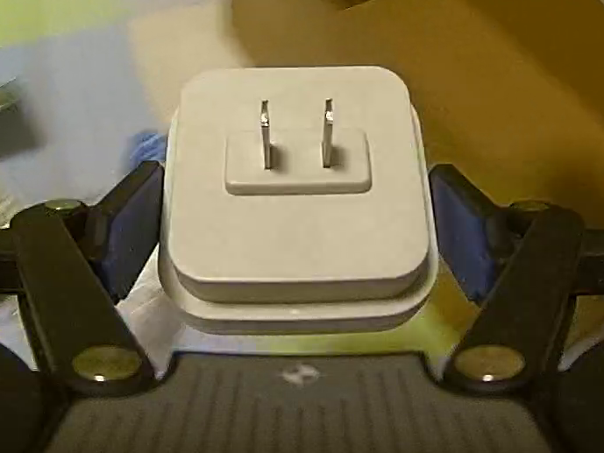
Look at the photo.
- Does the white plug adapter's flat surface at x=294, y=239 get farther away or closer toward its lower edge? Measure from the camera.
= closer
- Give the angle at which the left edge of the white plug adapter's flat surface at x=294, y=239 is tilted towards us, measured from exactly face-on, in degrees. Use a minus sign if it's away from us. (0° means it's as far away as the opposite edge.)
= -3
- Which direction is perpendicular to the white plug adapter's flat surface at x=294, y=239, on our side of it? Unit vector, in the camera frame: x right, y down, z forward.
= [-0.03, -0.46, -0.89]
